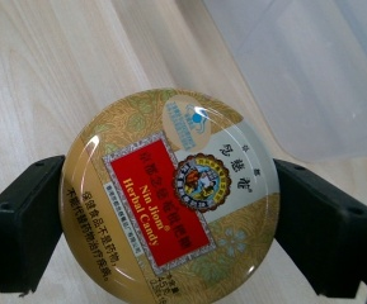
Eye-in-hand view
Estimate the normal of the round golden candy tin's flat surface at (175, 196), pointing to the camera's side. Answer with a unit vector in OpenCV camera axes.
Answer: x=0.14, y=-0.05, z=-0.99
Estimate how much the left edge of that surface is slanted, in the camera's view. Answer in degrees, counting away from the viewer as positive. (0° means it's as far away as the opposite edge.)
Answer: -7
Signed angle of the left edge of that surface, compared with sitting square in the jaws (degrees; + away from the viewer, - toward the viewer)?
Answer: 2
